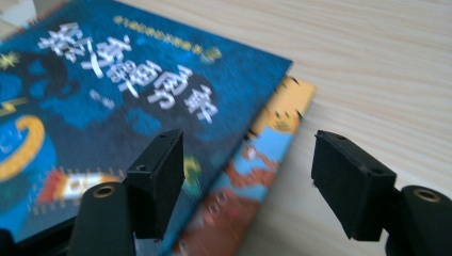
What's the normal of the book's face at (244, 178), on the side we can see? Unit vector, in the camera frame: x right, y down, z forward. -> (-0.08, -0.52, -0.85)
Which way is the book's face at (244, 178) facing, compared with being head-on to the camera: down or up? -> Up.
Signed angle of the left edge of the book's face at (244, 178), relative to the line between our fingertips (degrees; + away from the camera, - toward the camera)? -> 5
